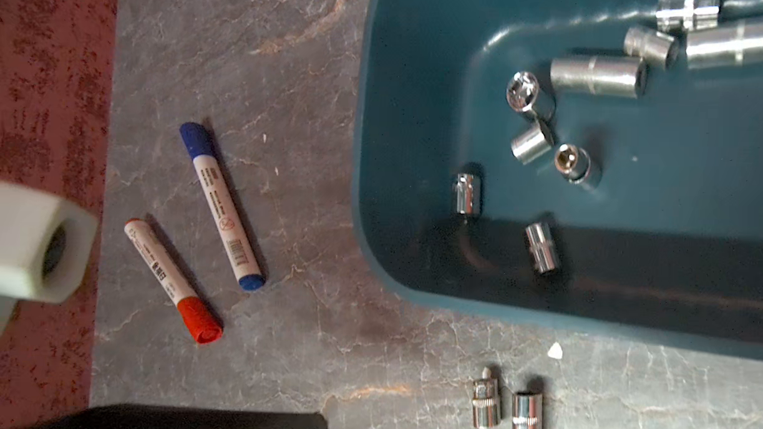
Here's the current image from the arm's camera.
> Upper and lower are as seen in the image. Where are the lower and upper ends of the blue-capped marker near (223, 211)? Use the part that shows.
(253, 290) and (190, 122)
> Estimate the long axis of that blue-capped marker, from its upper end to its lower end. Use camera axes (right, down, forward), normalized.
(0.32, 0.78, -0.54)
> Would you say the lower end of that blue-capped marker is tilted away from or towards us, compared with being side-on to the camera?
Towards.
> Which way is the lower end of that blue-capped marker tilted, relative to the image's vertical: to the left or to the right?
Right.
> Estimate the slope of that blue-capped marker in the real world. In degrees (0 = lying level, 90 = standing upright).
0°.
